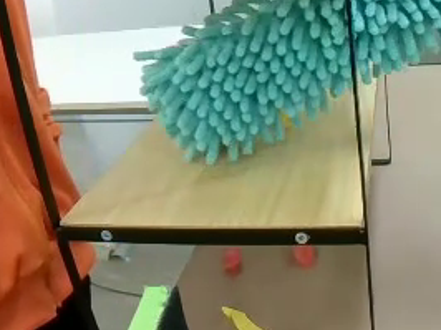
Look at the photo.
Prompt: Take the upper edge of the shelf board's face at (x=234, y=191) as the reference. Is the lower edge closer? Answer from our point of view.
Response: Yes

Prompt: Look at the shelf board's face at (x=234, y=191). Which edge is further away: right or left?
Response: The left edge

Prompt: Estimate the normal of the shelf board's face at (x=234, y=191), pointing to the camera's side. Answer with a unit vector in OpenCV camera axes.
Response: x=-0.15, y=-0.89, z=-0.43

